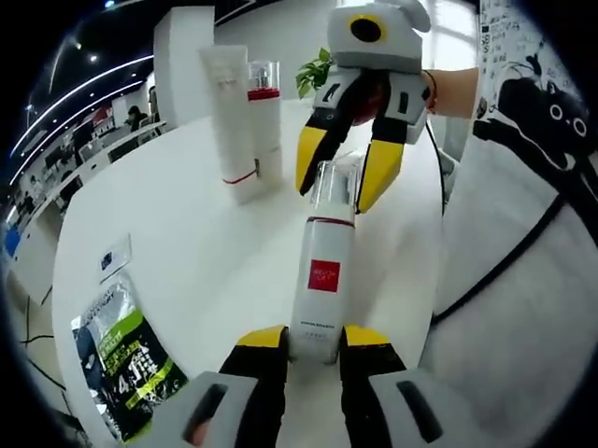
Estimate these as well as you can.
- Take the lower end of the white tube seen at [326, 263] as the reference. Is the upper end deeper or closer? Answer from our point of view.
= deeper
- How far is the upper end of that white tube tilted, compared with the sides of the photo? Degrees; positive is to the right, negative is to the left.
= 8
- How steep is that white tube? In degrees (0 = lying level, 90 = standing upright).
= 29 degrees
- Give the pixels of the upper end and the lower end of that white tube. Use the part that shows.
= [338, 163] and [311, 361]
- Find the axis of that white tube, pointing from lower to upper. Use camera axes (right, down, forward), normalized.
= x=0.16, y=-0.92, z=0.35
